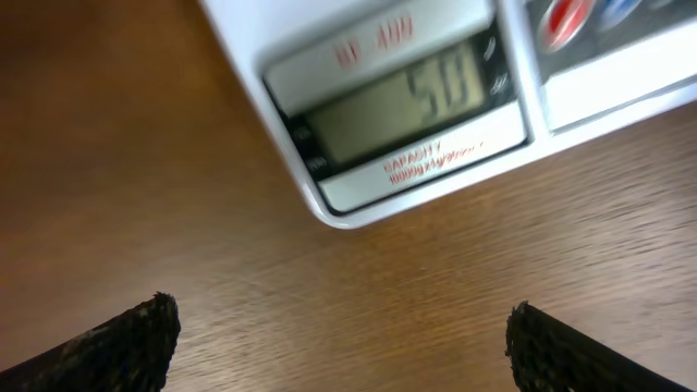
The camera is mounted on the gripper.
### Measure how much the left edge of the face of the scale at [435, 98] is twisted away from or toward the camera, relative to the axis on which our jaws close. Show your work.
Normal (right, down, forward): x=-0.02, y=0.40, z=-0.91
Line between the fingertips: x=1.00, y=0.01, z=0.00
Result: 1° away

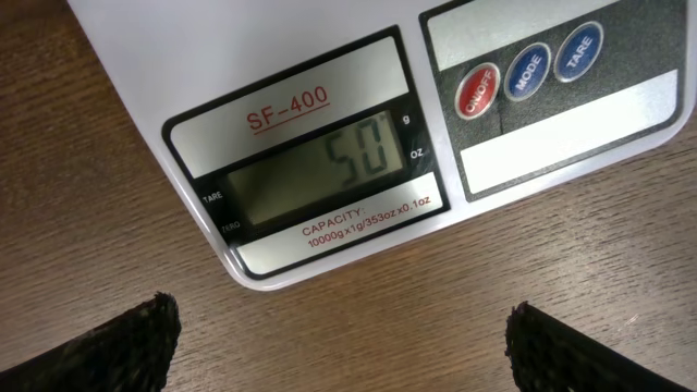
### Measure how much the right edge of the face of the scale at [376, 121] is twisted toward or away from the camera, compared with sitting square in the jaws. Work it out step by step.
Normal (right, down, forward): x=0.08, y=0.38, z=-0.92
Line between the fingertips: x=1.00, y=0.01, z=0.00
Result: 5° away

